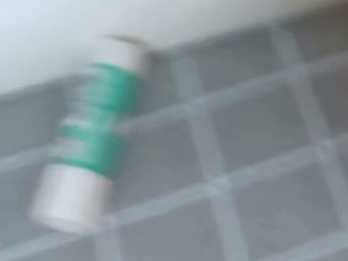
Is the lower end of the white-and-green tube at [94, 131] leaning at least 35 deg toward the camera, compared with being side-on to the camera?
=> No.
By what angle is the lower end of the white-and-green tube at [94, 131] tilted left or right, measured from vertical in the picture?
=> 19 deg left.
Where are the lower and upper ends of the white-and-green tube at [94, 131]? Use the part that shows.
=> [60, 230] and [125, 39]
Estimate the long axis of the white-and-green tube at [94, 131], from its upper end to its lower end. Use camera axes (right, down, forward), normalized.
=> (-0.23, 0.91, -0.35)
